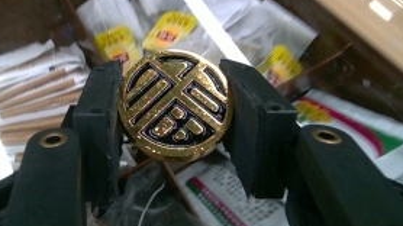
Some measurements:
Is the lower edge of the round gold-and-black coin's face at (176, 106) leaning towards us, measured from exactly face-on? Yes
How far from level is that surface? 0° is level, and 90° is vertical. 7°
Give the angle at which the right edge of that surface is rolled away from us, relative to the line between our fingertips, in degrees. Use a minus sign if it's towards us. -5
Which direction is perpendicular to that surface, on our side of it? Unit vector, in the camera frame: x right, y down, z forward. [0.08, -0.37, -0.93]
